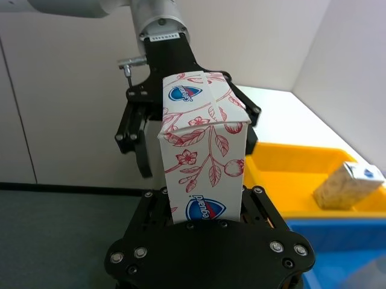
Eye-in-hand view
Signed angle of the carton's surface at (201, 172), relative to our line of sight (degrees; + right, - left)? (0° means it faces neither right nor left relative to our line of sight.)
6
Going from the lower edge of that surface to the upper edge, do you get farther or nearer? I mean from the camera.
Nearer.
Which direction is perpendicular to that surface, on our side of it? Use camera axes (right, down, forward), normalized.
x=0.06, y=0.52, z=-0.85
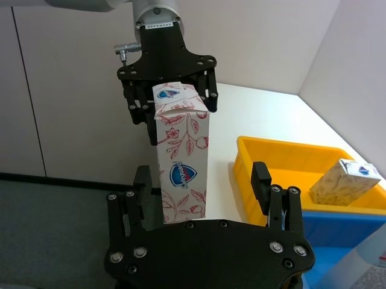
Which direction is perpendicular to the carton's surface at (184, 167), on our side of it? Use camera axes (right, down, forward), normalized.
x=0.18, y=0.47, z=-0.87
